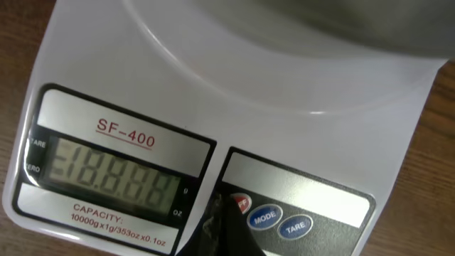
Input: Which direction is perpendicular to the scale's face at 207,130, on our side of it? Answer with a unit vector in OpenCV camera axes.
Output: (0.06, 0.13, -0.99)
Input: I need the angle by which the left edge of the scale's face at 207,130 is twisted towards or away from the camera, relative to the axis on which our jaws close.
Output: 3 degrees towards
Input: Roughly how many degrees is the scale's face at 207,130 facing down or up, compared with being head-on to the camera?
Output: 8 degrees down
